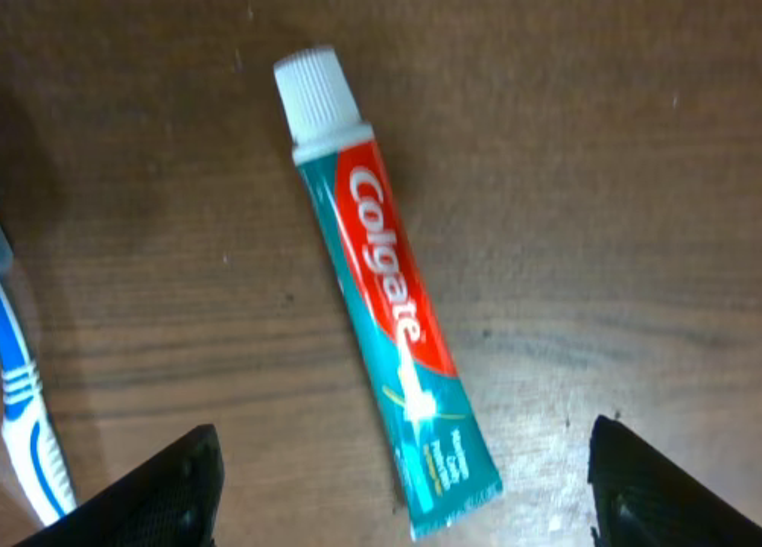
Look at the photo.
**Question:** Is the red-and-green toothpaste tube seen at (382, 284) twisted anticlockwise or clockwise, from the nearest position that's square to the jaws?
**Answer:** anticlockwise

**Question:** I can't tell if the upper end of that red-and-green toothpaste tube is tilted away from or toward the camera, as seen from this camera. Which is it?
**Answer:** toward the camera

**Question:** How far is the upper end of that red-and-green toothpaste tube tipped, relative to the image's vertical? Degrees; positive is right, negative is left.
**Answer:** -19

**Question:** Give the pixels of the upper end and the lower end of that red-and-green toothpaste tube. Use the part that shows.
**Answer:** (301, 52) and (464, 520)

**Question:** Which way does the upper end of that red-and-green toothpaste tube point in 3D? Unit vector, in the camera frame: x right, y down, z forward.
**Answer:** x=-0.31, y=-0.91, z=-0.29

